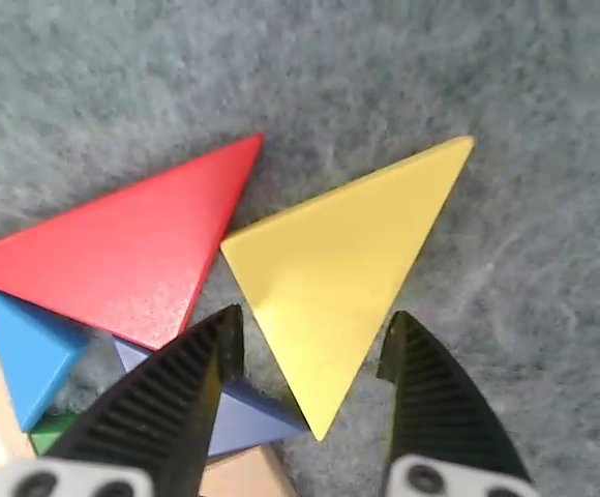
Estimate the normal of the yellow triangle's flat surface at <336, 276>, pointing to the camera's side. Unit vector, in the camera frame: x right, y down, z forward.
[-0.02, 0.30, -0.95]
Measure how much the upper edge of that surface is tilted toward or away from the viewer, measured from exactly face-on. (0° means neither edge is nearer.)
21° toward
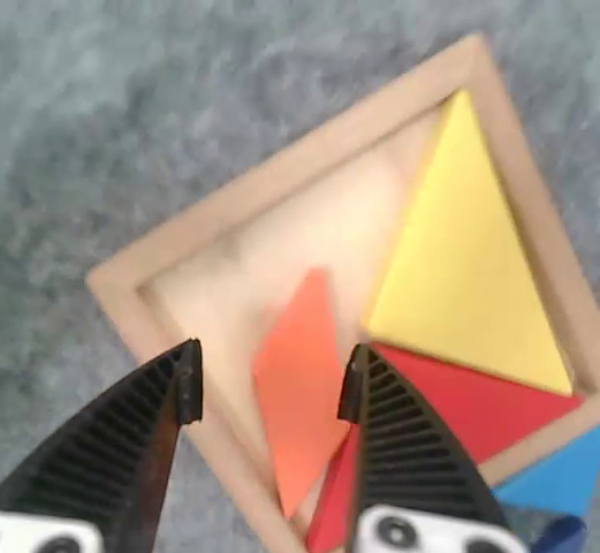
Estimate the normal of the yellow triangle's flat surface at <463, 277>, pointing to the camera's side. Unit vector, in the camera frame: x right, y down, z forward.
[0.19, 0.17, -0.97]
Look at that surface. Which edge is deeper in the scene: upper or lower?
Lower
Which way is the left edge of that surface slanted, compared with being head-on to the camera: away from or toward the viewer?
Toward
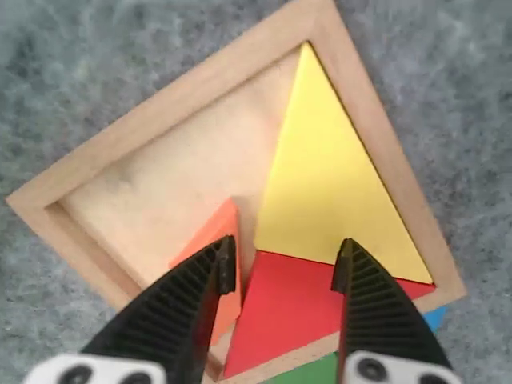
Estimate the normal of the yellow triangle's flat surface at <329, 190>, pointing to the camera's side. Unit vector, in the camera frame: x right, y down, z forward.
[-0.01, 0.42, -0.91]
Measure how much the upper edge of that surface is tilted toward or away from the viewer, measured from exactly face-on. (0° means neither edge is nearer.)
25° toward
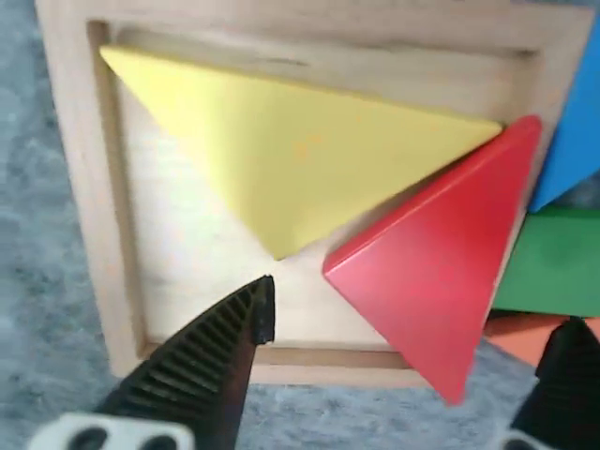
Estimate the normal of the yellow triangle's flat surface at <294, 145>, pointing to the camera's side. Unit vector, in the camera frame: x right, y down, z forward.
[-0.04, 0.51, -0.86]
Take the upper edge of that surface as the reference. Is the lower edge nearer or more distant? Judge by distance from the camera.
More distant
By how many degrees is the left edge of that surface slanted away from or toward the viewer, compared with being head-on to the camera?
3° away
